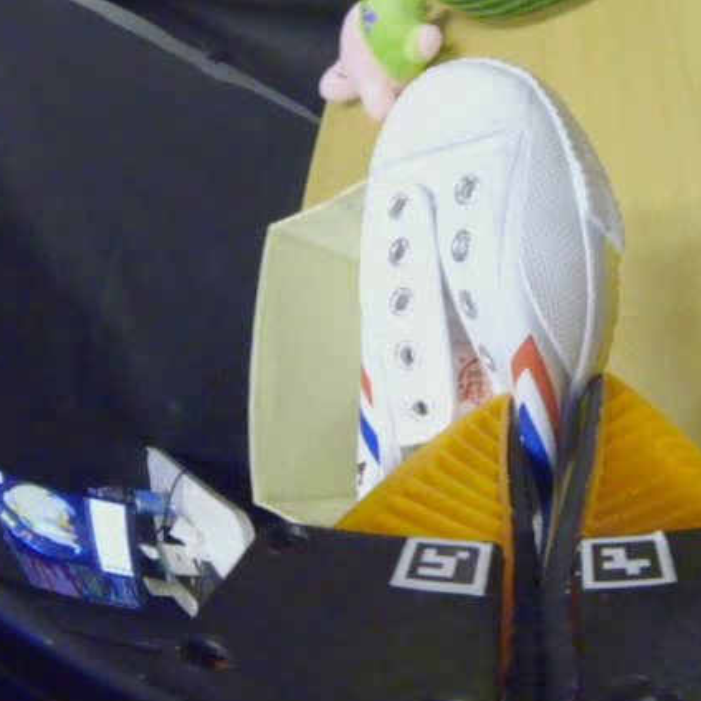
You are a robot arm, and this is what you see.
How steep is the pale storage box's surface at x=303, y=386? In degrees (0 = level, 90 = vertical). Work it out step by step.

Normal (right, down, forward): x=0.44, y=-0.02, z=-0.90
Up: x=-0.81, y=-0.14, z=-0.56
Result: 81 deg.

